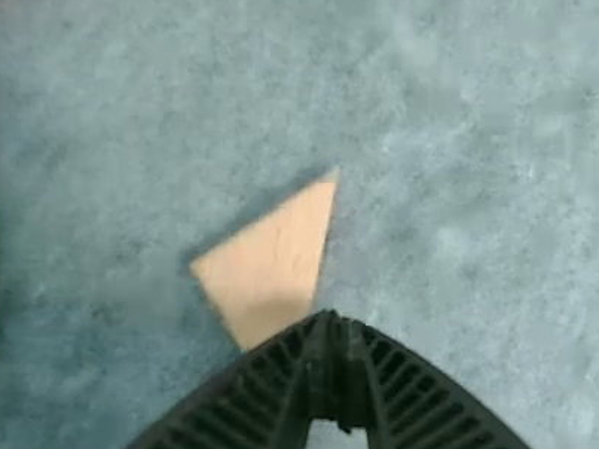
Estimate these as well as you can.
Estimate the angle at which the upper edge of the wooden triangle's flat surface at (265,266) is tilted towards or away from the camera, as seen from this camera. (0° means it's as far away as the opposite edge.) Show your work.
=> Normal (right, down, forward): (-0.05, -0.12, -0.99)
Result: Away by 3°
